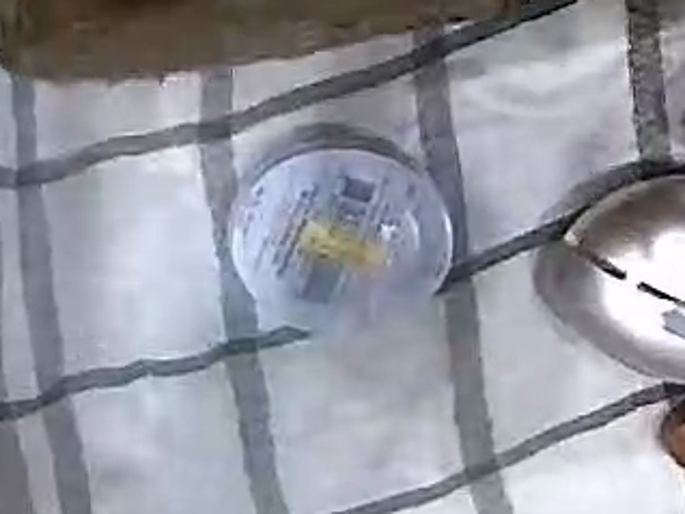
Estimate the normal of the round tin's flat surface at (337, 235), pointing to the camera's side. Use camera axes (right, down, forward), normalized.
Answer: [0.06, 0.24, -0.97]
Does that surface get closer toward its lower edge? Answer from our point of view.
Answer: no
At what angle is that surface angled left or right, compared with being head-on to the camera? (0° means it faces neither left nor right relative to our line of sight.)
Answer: right by 3 degrees
